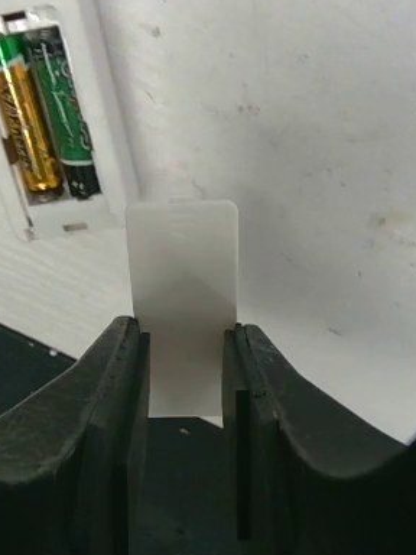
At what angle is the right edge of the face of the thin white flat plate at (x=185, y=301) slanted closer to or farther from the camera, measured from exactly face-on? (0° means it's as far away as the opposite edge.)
Closer by 2 degrees
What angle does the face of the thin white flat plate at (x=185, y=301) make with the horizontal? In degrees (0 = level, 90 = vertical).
5 degrees
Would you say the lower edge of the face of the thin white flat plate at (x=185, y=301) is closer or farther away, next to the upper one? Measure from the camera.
Farther away
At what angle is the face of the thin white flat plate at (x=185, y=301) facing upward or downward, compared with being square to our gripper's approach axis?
Up by 20 degrees
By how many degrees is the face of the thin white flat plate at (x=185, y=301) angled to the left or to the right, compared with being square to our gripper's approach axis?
Left by 1 degree
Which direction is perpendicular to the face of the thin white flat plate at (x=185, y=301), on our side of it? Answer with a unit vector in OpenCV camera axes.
(0.00, 0.54, -0.84)
